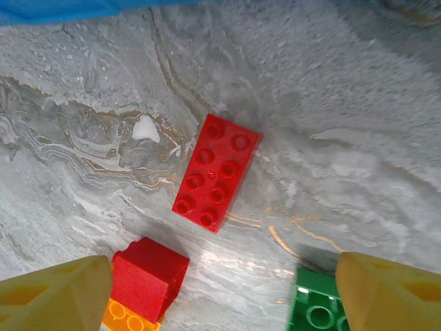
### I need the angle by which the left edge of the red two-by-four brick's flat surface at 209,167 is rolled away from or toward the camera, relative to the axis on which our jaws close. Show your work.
Normal (right, down, forward): (-0.30, 0.09, -0.95)
Line between the fingertips: (1.00, -0.02, -0.01)
Result: 17° away from the camera.

